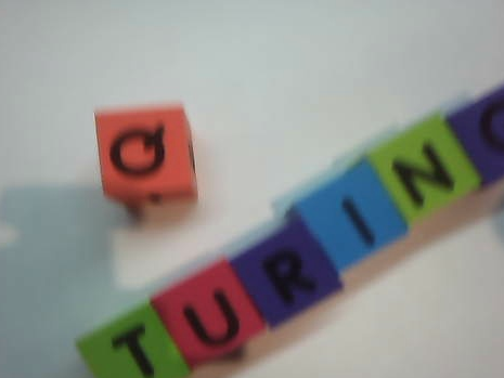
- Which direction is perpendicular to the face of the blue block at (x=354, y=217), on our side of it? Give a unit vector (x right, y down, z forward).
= (0.03, -0.15, -0.99)
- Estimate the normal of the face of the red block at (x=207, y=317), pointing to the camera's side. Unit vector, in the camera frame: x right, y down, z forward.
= (0.04, -0.14, -0.99)
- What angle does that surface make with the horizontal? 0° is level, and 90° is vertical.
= 0°
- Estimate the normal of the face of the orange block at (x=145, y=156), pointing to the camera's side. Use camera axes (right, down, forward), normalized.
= (0.03, -0.16, -0.99)
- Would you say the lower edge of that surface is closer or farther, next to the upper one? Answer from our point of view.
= closer
